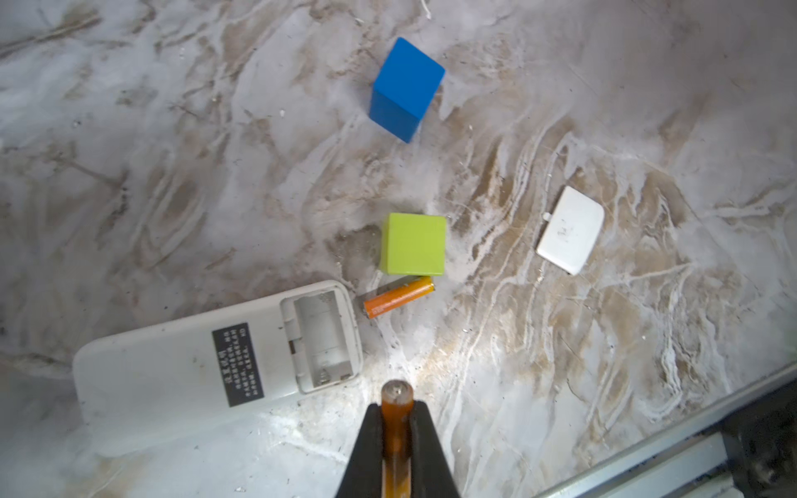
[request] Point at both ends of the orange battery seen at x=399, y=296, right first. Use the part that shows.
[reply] x=432, y=281 and x=366, y=311
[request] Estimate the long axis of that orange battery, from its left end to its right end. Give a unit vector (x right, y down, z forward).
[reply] (0.91, -0.36, 0.18)
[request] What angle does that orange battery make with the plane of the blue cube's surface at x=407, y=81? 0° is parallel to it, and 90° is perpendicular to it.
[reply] 0 degrees
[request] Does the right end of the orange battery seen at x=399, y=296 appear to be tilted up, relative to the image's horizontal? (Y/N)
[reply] Y
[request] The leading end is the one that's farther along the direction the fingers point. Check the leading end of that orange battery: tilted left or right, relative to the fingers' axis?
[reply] Right
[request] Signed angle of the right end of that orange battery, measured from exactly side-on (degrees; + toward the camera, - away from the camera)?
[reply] -7
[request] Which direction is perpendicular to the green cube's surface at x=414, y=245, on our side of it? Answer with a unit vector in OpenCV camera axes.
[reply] (0.18, -0.03, -0.98)
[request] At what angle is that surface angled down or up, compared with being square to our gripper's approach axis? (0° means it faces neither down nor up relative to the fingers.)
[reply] 26 degrees up
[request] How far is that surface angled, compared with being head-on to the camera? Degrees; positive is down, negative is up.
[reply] -3
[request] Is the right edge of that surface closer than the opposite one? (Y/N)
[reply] N
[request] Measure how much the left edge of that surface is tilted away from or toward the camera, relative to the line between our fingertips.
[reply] 9 degrees toward
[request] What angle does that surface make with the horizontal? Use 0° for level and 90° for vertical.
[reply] 1 degree
